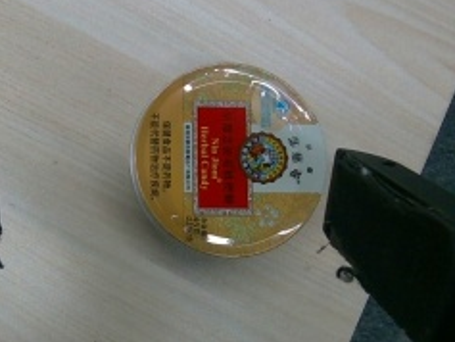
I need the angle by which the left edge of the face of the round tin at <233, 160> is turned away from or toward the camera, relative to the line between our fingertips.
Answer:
Toward by 3 degrees.
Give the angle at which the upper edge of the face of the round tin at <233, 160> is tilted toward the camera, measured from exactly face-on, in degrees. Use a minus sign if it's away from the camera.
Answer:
-5
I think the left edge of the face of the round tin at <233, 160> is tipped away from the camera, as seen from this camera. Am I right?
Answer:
No.
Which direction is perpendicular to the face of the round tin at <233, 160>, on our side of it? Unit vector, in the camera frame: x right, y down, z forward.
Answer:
(0.29, -0.05, -0.95)
